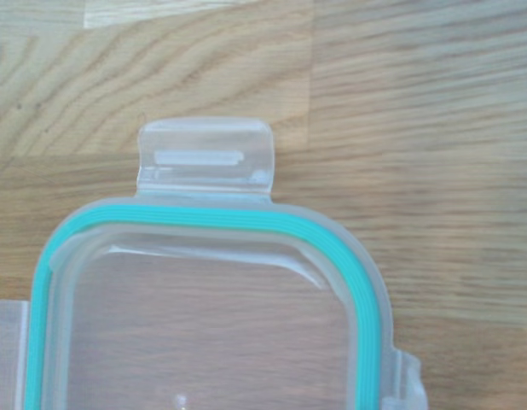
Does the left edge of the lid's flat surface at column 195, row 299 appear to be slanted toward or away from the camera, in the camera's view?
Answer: away
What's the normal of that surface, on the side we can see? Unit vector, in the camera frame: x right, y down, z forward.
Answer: (-0.42, -0.05, -0.91)
